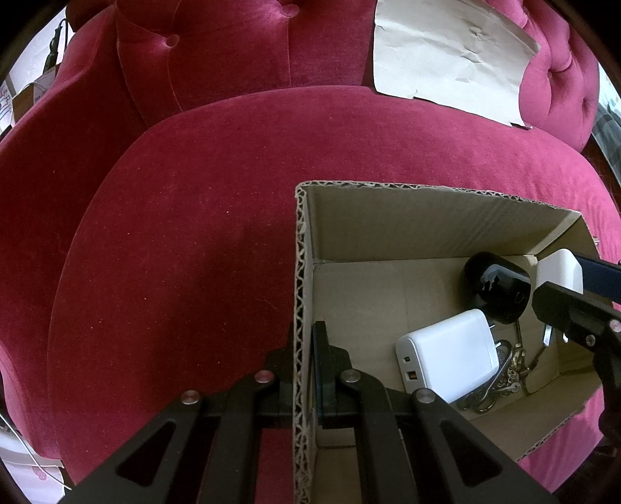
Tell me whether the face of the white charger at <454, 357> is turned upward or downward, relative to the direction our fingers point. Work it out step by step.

Normal (right, down, forward): (0.00, -0.51, -0.86)
Fingers: (-0.03, -0.20, 0.98)
Result: Up.

